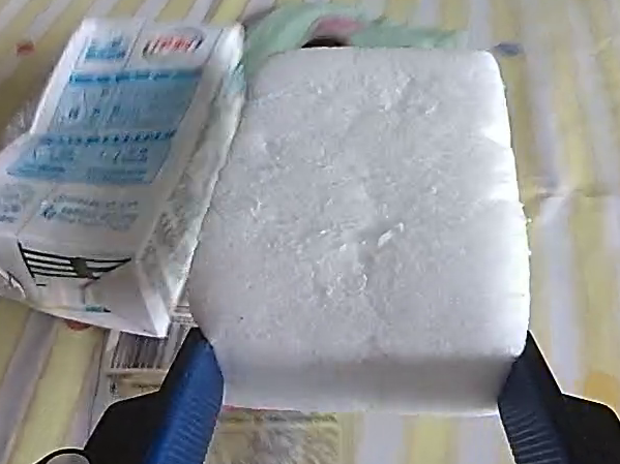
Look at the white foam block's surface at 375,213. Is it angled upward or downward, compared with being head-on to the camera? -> up
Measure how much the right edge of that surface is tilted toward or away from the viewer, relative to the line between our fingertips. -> 1° toward
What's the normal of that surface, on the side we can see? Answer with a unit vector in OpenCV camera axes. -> [-0.08, -0.62, -0.78]
